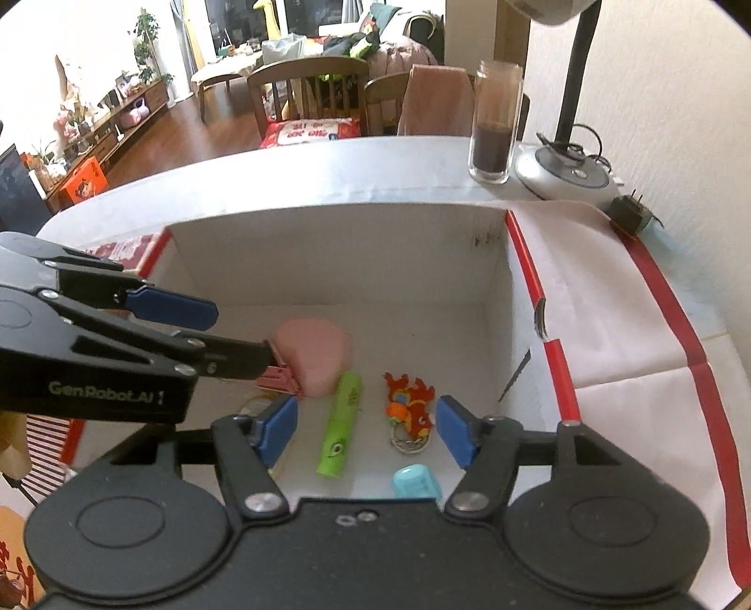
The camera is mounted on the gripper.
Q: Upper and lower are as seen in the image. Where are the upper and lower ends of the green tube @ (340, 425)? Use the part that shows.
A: (352, 371) and (328, 478)
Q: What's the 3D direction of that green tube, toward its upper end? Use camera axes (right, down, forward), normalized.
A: [0.16, -0.79, 0.60]
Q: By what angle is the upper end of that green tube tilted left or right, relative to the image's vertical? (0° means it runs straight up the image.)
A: 13 deg right.
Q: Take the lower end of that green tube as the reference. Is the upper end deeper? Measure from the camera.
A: Yes.
